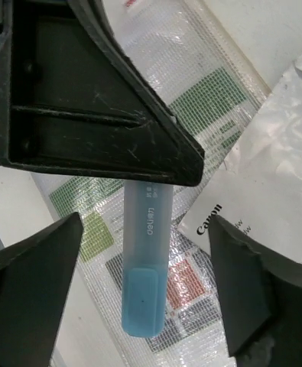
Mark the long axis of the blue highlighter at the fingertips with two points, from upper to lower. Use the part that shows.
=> (x=148, y=181) and (x=141, y=337)
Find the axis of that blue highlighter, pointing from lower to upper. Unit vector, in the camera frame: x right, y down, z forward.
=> [0.04, -0.98, -0.18]
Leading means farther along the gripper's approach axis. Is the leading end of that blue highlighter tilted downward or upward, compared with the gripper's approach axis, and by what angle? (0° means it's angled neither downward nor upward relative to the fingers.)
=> 50 deg up
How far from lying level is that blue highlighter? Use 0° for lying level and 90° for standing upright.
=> 8 deg
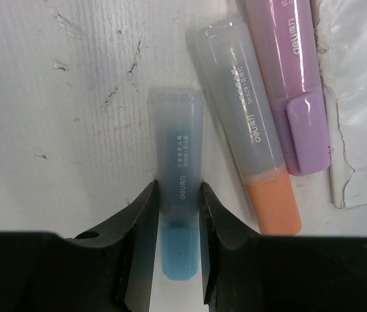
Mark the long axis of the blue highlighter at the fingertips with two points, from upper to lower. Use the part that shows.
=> (x=180, y=90) and (x=179, y=280)
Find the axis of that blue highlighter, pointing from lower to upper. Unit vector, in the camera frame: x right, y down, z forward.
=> [0.01, -0.96, -0.28]
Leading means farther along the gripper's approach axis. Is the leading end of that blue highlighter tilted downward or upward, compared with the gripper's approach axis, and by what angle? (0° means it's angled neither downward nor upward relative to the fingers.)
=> 56 deg up
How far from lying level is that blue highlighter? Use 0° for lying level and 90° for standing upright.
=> 9 deg
